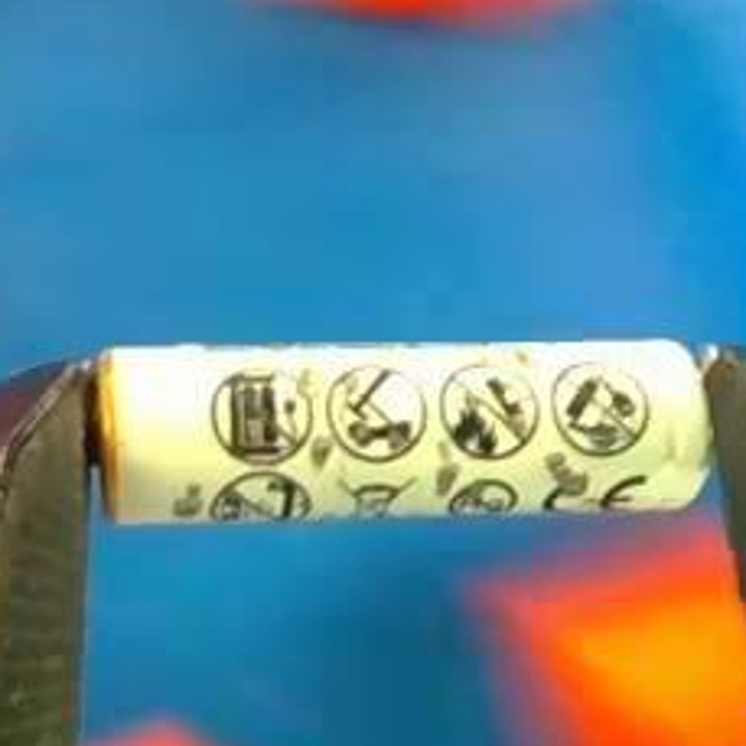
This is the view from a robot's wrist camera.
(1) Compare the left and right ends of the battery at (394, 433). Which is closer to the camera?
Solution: Left
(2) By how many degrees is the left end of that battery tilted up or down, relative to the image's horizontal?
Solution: Down by 2°
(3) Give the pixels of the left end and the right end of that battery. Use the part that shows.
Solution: (99, 445) and (707, 420)
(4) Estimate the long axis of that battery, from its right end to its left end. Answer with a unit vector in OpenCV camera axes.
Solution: x=-0.98, y=0.04, z=-0.20
